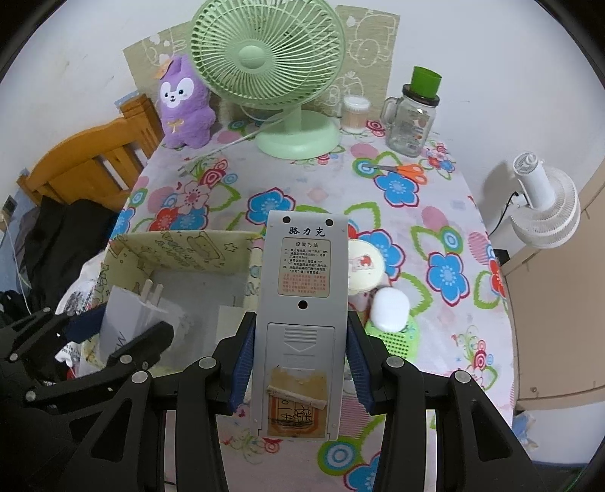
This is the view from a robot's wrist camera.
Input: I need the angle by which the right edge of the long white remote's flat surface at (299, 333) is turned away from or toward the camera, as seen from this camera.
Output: 1° toward.
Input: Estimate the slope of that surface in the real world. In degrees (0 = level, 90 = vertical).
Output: 8°.
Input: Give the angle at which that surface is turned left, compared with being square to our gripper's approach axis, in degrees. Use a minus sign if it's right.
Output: 1
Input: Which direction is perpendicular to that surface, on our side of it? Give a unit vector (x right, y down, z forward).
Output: [-0.01, -0.37, -0.93]
